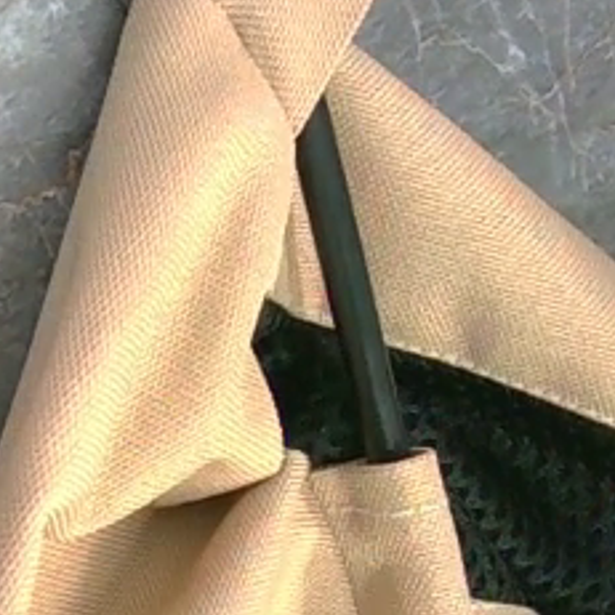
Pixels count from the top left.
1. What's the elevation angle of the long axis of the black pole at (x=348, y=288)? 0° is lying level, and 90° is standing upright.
16°
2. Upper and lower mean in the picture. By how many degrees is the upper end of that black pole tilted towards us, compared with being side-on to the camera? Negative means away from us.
-7
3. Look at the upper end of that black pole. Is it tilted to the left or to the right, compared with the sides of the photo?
Left
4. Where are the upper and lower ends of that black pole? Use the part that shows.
(x=303, y=108) and (x=391, y=460)
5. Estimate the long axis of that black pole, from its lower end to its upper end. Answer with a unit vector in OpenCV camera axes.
(-0.26, -0.96, 0.11)
